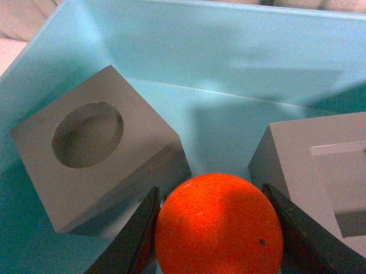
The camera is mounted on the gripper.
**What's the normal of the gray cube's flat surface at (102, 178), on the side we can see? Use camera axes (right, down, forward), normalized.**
x=-0.13, y=-0.44, z=-0.89

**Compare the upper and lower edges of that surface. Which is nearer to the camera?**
Lower.

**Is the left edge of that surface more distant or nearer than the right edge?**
More distant.

